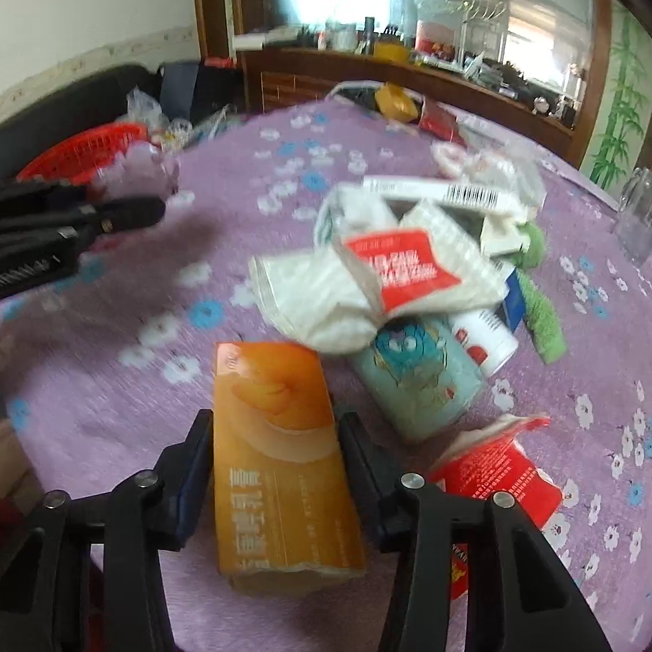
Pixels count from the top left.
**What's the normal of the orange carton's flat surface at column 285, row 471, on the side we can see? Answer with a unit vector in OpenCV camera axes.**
[0.18, -0.74, -0.64]

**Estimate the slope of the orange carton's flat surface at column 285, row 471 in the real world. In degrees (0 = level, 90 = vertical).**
13°.

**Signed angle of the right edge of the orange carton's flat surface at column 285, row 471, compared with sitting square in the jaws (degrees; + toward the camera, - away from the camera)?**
-4

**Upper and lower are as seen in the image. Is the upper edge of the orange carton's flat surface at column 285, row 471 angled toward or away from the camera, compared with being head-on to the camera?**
Away from the camera.

